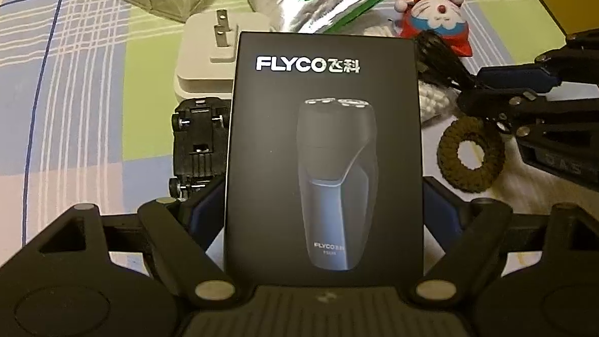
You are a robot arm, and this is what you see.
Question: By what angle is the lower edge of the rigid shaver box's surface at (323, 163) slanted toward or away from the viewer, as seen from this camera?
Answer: 9° toward the viewer

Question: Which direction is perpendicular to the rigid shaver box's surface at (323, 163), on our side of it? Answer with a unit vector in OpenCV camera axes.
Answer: [-0.02, -0.15, -0.99]

